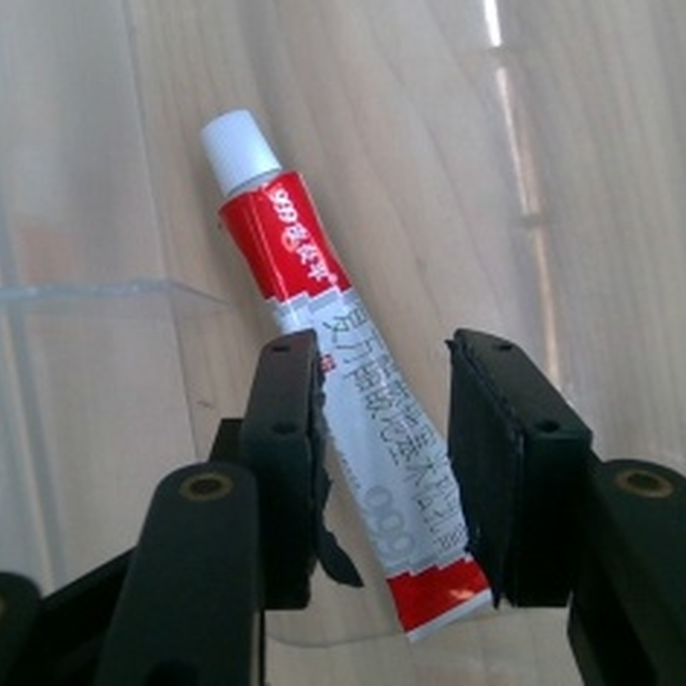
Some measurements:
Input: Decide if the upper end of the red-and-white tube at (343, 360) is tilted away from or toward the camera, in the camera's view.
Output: toward
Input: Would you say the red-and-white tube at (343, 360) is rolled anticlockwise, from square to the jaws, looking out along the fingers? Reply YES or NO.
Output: YES
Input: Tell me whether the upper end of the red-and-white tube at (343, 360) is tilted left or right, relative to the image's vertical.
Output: left
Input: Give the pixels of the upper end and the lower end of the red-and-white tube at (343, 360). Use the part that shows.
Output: (226, 114) and (464, 615)
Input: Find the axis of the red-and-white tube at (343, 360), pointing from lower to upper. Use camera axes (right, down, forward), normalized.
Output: (-0.42, -0.89, -0.14)
